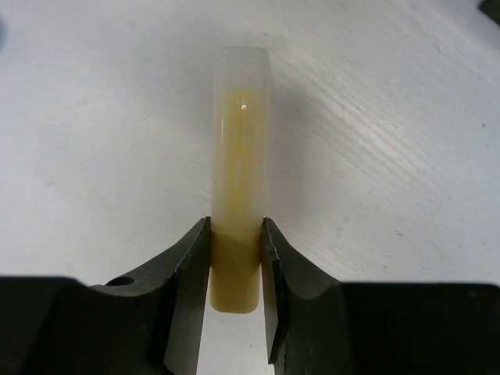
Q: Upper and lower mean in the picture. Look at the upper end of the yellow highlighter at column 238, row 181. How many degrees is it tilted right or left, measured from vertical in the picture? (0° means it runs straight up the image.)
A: right by 2 degrees
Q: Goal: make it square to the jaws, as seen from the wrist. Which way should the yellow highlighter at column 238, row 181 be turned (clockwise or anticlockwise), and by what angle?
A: turn it anticlockwise by 2 degrees
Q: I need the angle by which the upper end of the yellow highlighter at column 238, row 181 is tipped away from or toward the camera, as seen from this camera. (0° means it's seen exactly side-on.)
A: toward by 8 degrees
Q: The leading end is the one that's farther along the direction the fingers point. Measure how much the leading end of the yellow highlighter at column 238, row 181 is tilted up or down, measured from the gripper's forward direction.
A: up by 48 degrees
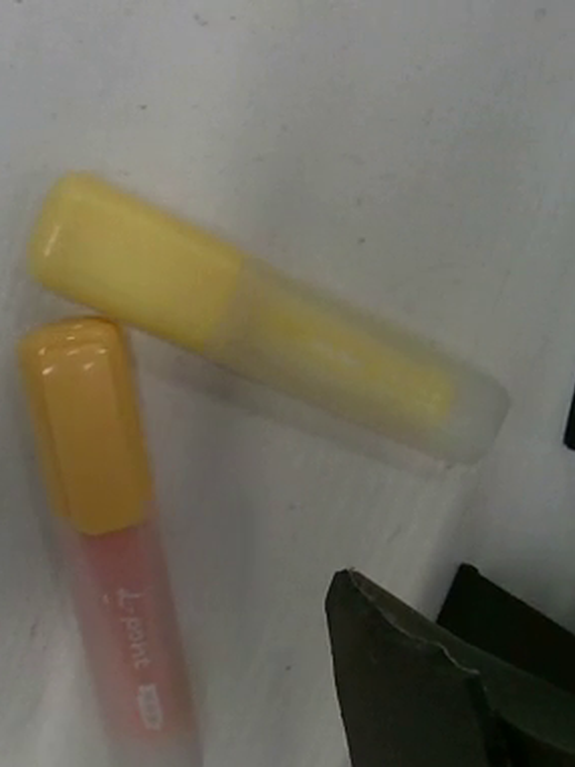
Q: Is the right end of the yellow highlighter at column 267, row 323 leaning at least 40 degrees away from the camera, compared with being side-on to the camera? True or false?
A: false
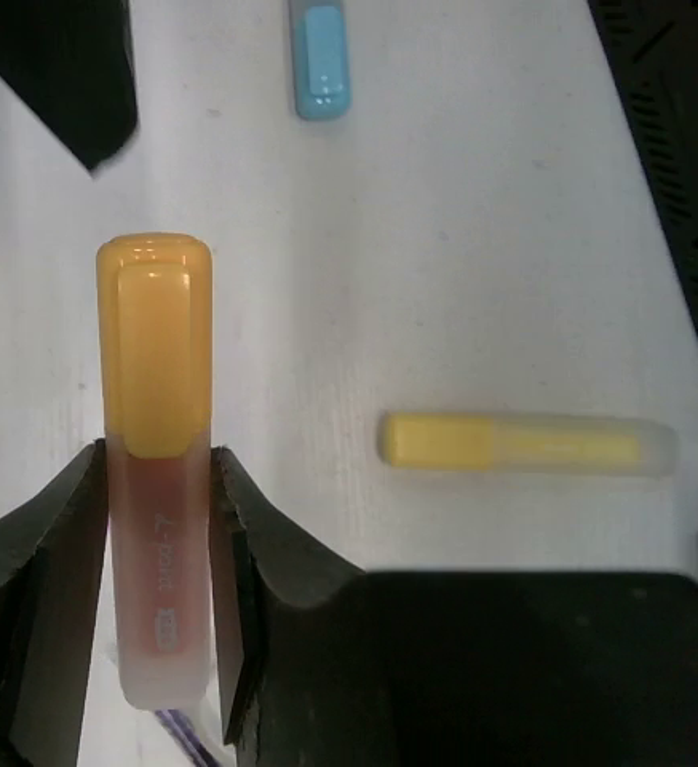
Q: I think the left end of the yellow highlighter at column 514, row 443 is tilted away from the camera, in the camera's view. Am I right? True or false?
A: false
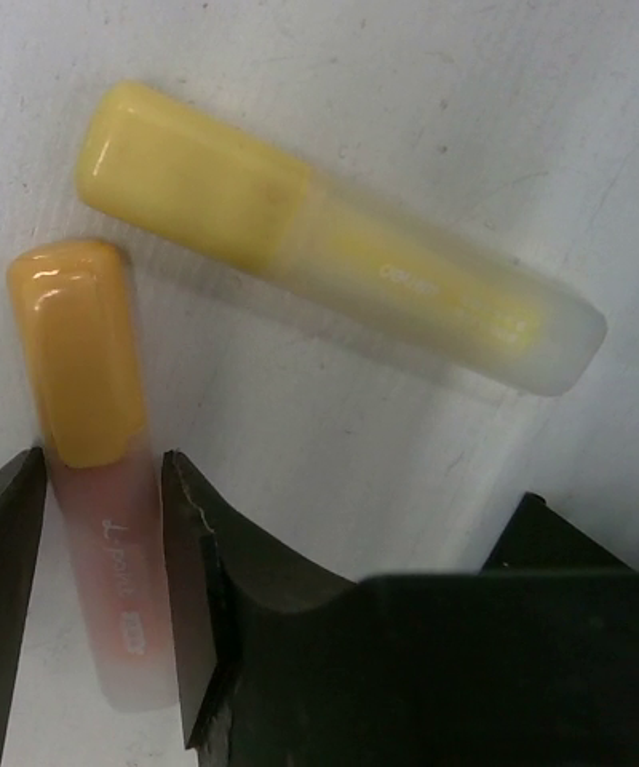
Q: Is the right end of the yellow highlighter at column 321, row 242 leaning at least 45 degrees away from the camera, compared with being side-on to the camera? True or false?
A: false
